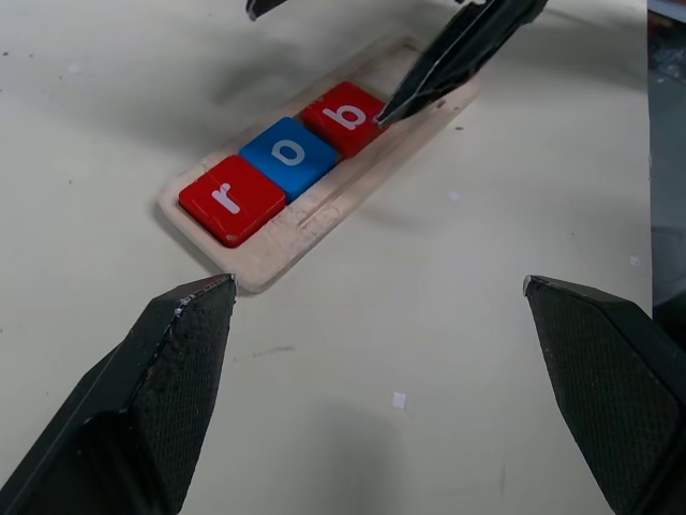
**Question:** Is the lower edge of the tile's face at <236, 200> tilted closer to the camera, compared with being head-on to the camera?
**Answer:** Yes.

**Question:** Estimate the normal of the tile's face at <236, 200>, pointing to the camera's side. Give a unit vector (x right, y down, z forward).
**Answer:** [0.16, -0.44, -0.88]

